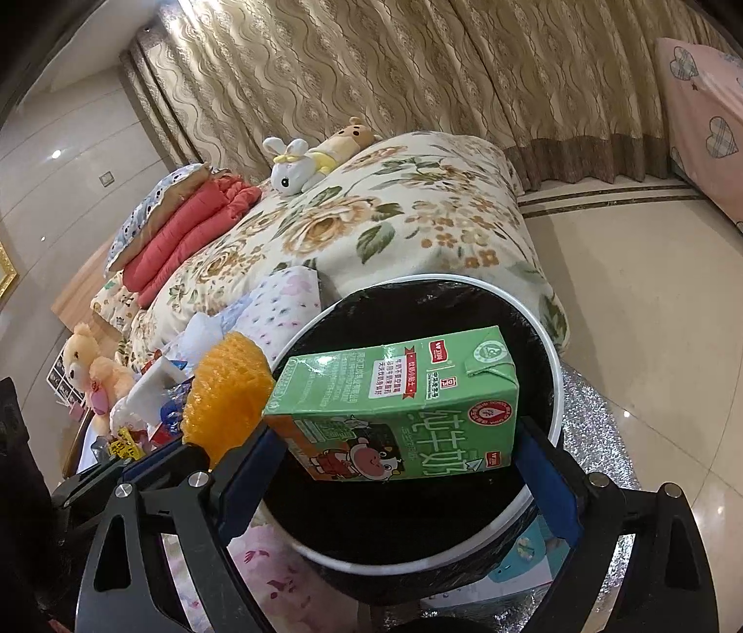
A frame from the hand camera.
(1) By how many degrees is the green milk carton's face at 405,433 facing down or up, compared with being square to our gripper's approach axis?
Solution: 19° down
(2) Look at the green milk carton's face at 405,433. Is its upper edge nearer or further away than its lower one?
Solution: Nearer
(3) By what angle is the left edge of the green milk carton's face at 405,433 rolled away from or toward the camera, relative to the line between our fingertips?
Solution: 4° away
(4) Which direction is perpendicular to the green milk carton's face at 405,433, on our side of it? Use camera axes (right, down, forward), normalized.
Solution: [-0.14, 0.51, -0.85]
